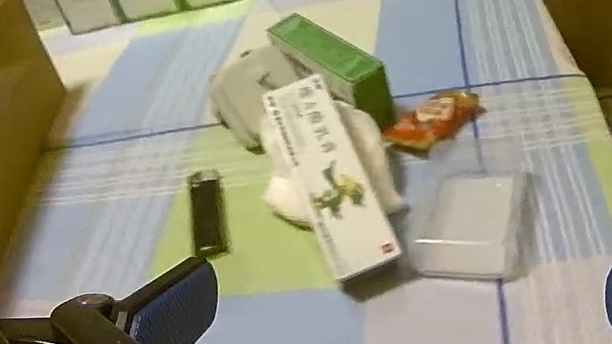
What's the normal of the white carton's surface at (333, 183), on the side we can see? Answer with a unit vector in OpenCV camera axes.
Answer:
(-0.14, -0.38, -0.91)
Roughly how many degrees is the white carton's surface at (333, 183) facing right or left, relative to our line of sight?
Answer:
6° left
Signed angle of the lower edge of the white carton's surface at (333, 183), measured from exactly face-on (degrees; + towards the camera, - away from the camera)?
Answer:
21
